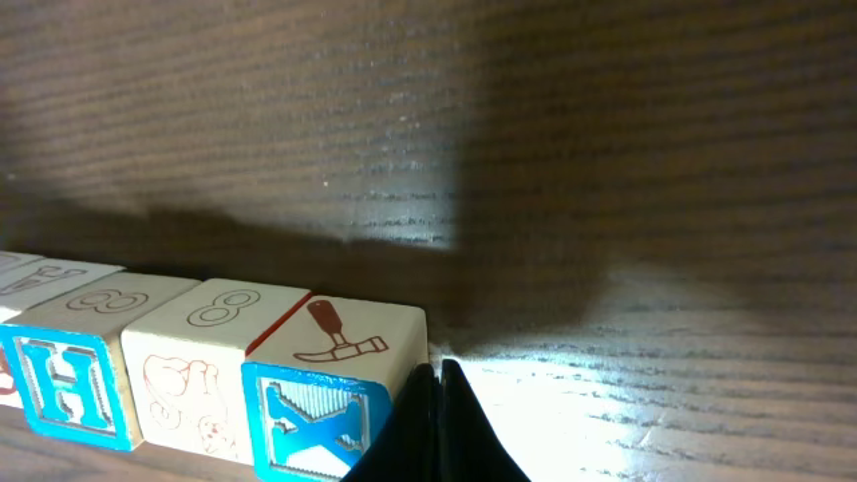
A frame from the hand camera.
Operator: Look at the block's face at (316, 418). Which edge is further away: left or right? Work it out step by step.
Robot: Normal (right, down, forward): x=-0.24, y=0.29, z=-0.93
Result: left
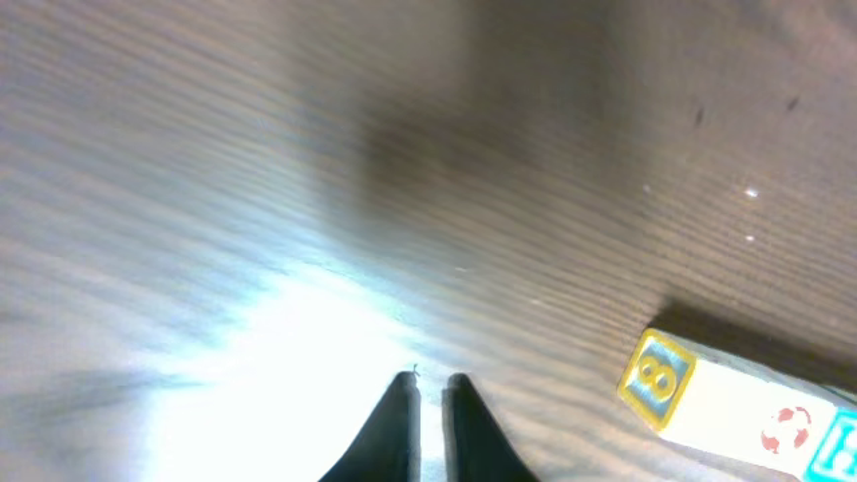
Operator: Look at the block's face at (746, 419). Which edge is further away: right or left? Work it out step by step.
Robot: Normal (right, down, forward): x=0.13, y=0.18, z=-0.98
Result: right
